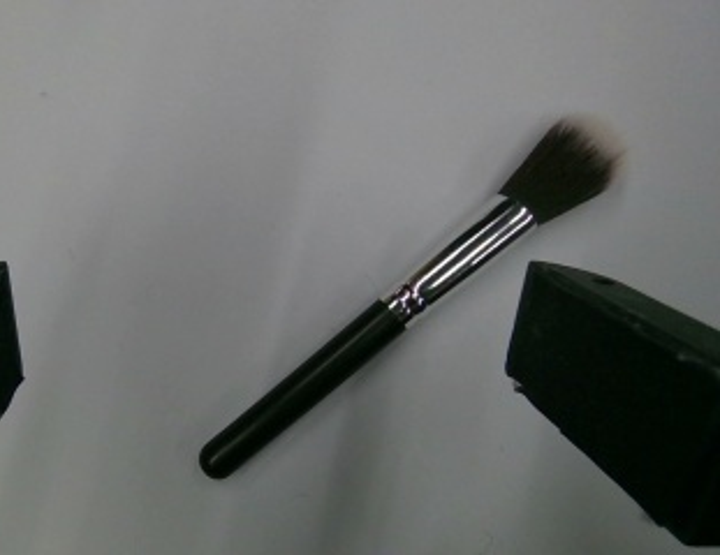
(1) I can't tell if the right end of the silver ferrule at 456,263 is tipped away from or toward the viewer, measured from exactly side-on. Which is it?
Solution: away
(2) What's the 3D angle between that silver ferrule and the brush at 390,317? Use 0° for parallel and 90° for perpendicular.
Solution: 2 degrees
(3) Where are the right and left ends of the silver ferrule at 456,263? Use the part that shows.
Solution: 523,206 and 395,315
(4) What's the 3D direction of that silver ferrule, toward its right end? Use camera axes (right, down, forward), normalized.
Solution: x=0.74, y=-0.66, z=0.15
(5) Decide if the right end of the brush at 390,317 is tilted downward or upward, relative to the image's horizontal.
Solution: up
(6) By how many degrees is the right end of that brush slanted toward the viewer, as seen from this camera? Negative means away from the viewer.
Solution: -8
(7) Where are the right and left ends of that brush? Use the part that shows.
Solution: 610,134 and 204,470
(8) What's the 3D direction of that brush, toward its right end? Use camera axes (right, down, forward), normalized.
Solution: x=0.75, y=-0.65, z=0.12
